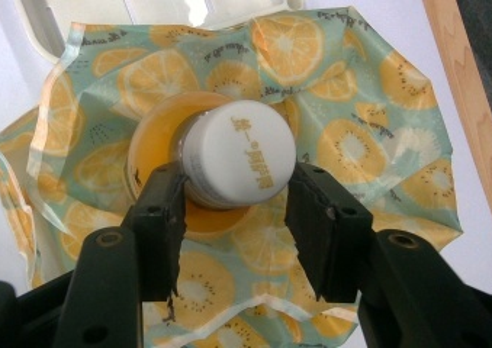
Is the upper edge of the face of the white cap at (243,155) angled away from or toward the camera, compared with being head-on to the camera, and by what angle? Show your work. Normal (right, down, forward): x=0.32, y=0.00, z=-0.95
Result: 3 deg away
